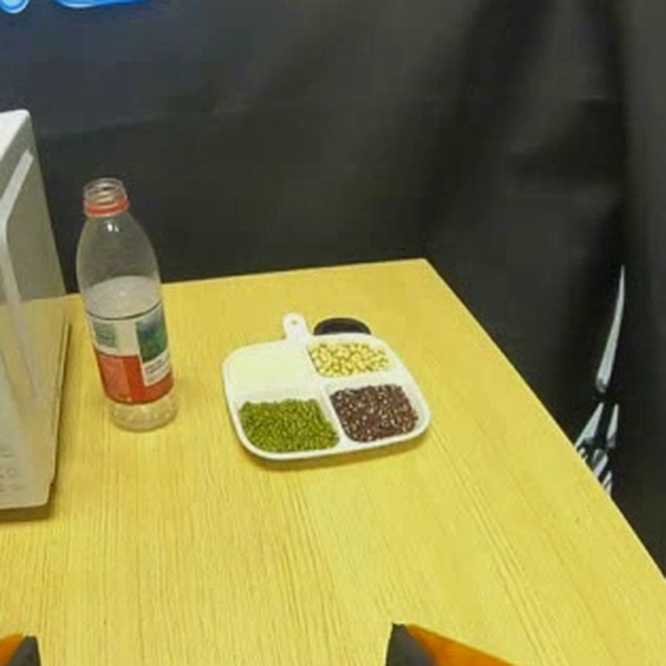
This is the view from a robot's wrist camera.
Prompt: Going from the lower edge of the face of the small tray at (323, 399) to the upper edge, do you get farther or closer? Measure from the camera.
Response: farther

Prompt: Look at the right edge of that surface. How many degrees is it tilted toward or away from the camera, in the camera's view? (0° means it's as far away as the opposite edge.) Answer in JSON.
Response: {"direction": "away", "degrees": 1}

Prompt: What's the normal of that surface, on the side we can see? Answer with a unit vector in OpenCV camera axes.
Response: (0.01, -0.81, -0.58)

